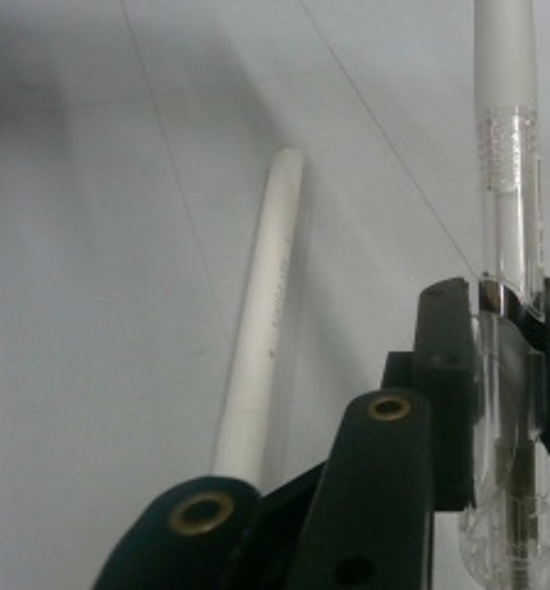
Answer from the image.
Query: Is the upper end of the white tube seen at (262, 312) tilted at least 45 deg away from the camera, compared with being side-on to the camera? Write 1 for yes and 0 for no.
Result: 0
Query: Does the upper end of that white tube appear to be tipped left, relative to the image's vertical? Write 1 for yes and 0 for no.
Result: 0
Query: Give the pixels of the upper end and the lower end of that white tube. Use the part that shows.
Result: (289, 149) and (235, 484)
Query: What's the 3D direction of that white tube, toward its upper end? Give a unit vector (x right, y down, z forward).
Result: (0.12, -0.81, 0.58)
